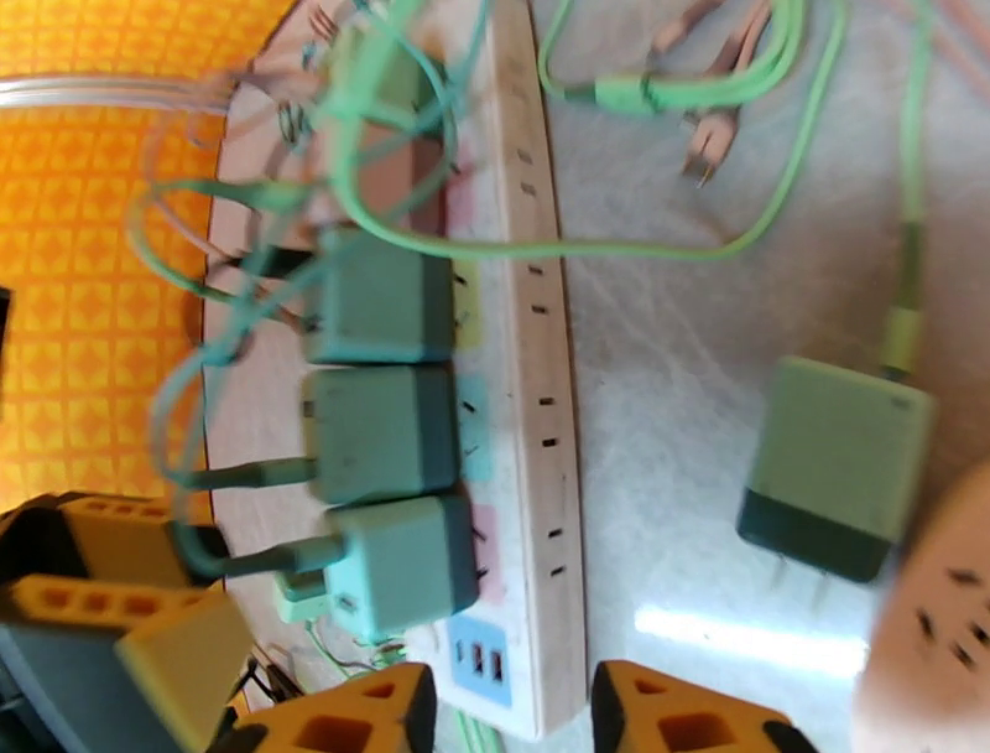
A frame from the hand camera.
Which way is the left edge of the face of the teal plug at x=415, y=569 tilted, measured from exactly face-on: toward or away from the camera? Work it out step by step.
Normal (right, down, forward): x=0.64, y=-0.07, z=-0.77
Result: Toward the camera

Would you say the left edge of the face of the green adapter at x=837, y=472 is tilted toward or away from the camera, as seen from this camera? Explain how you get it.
Normal (right, down, forward): x=-0.75, y=-0.06, z=-0.66
Result: Away from the camera

